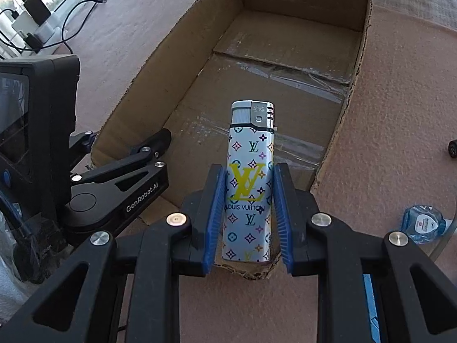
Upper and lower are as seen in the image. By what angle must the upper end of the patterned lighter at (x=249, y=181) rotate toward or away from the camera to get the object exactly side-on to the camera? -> turn it 5 degrees toward the camera
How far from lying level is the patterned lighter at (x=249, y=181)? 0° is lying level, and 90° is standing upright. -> 8 degrees
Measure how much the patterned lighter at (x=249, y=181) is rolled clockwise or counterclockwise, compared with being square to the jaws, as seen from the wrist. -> 4 degrees clockwise
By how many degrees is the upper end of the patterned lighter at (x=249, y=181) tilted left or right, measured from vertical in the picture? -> 3 degrees right
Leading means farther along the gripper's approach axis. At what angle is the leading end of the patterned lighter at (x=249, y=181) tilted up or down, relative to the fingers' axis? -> 54 degrees up
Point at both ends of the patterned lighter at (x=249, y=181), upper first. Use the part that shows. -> (x=253, y=100) and (x=244, y=261)
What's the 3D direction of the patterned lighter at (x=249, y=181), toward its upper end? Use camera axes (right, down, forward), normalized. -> (0.07, -0.99, 0.11)
